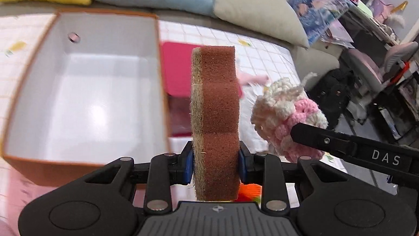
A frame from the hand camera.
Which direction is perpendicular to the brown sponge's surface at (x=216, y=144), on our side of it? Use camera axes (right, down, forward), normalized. (-0.02, 0.05, -1.00)
